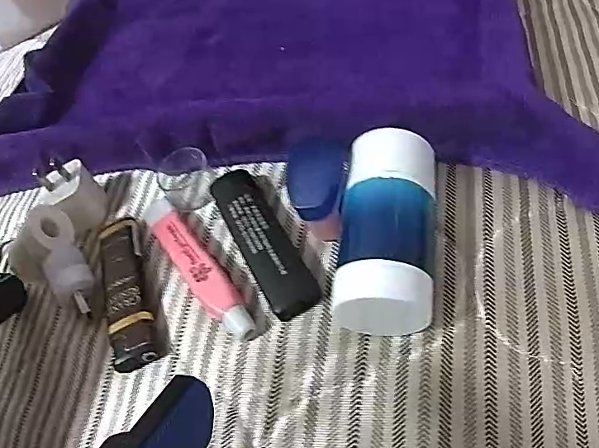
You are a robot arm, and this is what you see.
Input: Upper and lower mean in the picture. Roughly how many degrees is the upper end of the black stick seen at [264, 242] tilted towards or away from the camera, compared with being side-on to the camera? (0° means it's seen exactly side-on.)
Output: 38 degrees away
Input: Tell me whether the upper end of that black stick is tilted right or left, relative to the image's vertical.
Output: left
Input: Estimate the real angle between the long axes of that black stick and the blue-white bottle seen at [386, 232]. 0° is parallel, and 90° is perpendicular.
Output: 36 degrees
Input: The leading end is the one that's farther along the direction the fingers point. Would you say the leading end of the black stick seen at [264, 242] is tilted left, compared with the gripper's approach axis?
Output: yes
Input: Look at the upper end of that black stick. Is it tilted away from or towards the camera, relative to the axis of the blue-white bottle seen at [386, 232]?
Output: away
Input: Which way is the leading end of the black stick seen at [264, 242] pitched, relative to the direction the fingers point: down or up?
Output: up
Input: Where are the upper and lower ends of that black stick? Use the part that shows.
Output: [225, 173] and [304, 311]
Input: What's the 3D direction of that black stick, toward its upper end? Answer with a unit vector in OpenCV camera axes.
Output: (-0.44, -0.67, 0.59)
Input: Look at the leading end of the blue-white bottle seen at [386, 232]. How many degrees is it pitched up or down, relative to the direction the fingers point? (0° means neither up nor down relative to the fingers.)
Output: 46 degrees up
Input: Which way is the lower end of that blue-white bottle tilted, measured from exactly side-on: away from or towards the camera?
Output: towards
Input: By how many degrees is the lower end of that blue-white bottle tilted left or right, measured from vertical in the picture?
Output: 3 degrees left
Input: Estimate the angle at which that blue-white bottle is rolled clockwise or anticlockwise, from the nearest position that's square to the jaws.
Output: 1 degree clockwise
